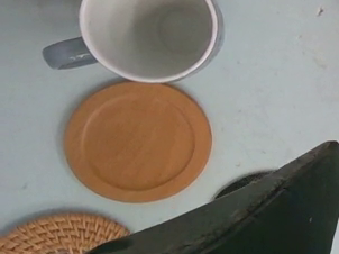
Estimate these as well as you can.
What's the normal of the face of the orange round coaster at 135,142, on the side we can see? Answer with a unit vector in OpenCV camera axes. [-0.19, 0.11, -0.98]
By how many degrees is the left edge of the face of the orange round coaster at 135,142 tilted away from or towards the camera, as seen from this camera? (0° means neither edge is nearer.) away from the camera by 14°
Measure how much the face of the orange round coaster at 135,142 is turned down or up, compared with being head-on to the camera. down by 8°
